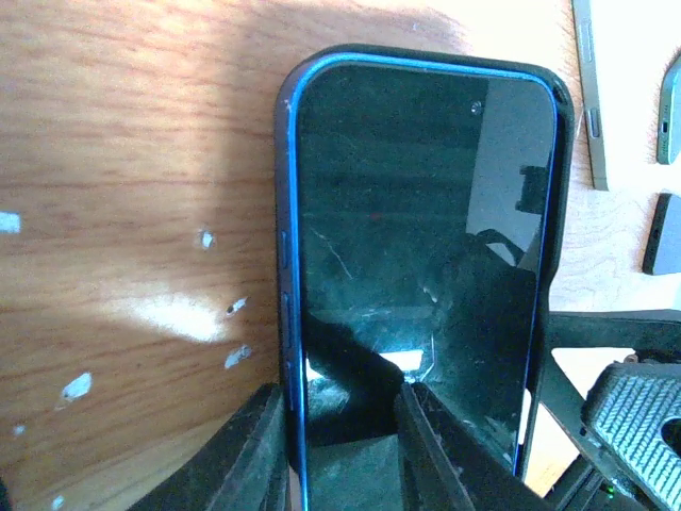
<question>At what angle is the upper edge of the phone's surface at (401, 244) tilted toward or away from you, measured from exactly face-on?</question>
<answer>toward me by 12°</answer>
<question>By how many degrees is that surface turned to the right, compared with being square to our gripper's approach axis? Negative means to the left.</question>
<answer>24</answer>
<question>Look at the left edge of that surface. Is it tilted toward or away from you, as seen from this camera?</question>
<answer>toward me</answer>
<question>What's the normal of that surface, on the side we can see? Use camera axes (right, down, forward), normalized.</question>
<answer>x=0.40, y=0.21, z=-0.89</answer>
